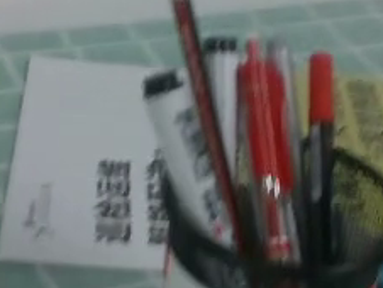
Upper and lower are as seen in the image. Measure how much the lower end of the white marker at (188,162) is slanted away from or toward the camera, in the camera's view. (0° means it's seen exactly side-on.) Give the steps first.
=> Ends: lower (220,250); upper (157,73)
Axis, upper to lower (right, down, forward): (0.32, 0.89, 0.32)
Result: 20° away
